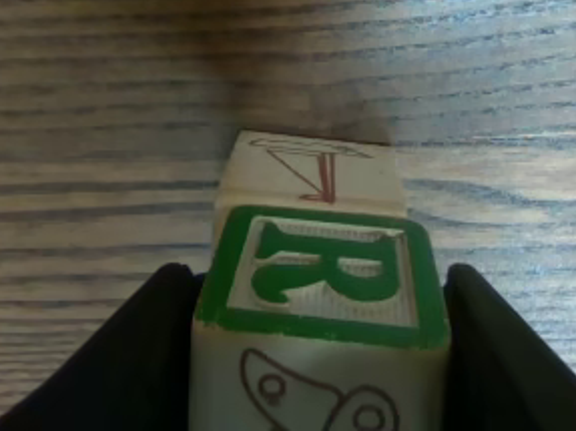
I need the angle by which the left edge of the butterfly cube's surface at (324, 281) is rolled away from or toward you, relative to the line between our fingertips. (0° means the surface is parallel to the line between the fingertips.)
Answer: 5 degrees toward.
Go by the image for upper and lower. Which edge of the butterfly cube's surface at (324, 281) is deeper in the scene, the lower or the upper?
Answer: Upper.
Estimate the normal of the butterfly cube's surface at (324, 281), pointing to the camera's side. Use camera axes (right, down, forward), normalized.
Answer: x=0.08, y=-0.84, z=-0.54
